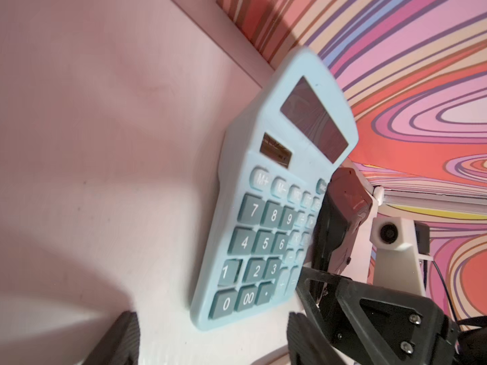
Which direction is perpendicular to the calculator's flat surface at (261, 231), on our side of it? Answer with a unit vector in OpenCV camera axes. x=0.72, y=0.21, z=-0.66
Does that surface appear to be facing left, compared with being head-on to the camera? Nope
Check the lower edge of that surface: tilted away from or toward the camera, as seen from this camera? Away
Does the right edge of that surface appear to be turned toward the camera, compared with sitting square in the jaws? Nope
